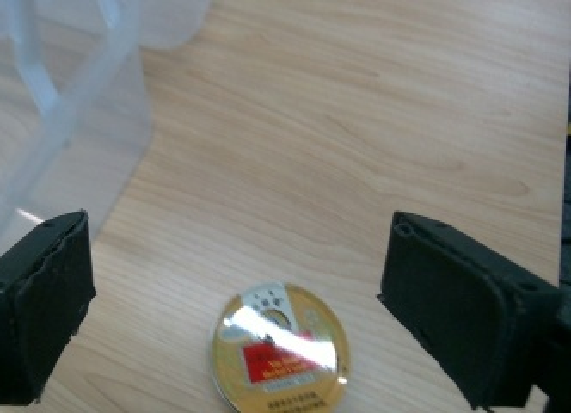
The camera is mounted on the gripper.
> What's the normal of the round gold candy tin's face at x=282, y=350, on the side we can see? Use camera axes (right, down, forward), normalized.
(0.18, -0.46, -0.87)
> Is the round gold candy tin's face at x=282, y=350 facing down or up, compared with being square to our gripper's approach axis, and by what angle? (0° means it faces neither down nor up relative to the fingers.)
up by 46 degrees
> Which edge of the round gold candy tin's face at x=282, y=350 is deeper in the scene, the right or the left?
right
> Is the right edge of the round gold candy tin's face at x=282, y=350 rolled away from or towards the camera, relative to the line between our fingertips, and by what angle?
towards by 1 degree
